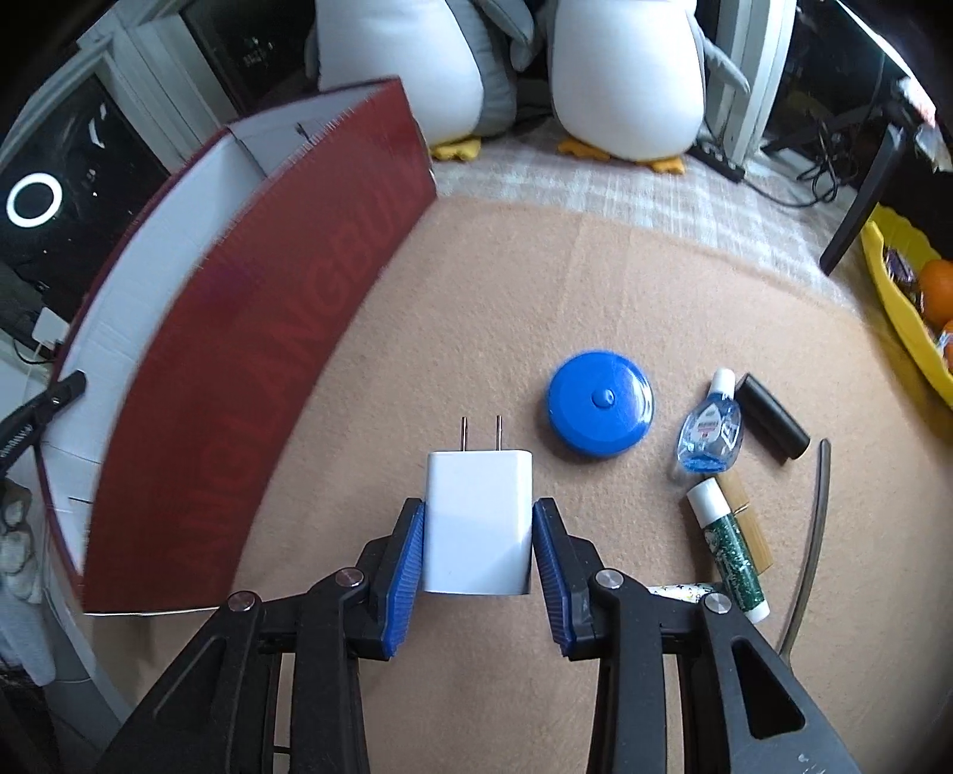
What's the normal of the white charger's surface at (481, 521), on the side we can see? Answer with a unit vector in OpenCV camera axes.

x=-0.10, y=-0.38, z=-0.92

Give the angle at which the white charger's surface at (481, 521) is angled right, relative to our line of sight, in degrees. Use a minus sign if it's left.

-5

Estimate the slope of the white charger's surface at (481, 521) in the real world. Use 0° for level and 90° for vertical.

3 deg

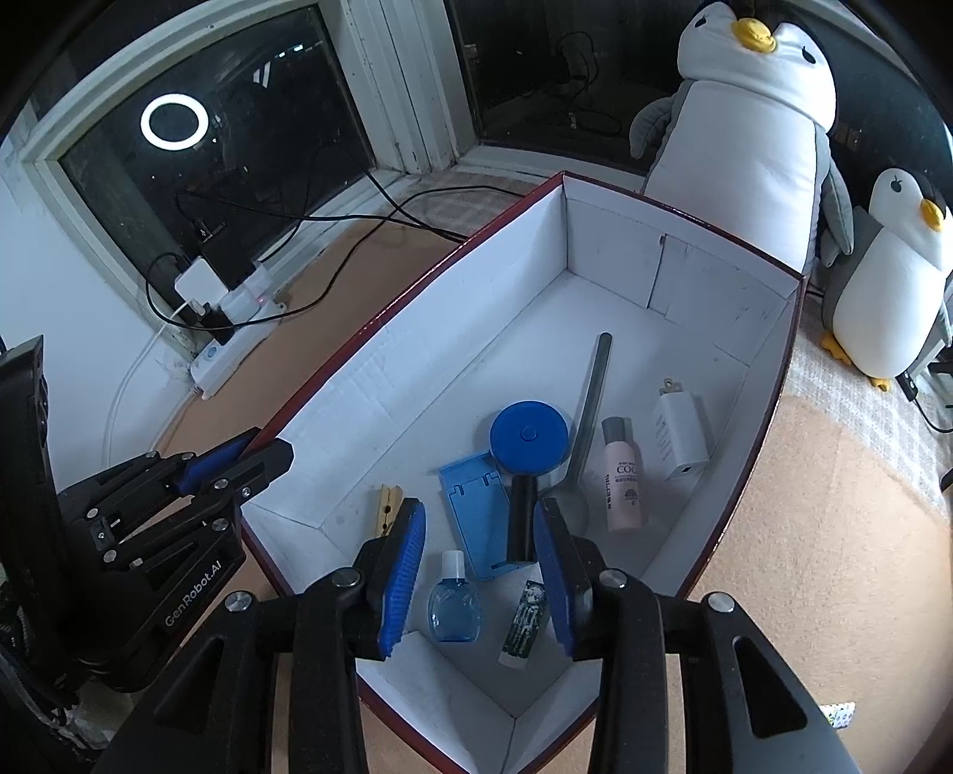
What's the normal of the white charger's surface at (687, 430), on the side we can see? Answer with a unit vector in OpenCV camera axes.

x=-0.24, y=-0.52, z=-0.82

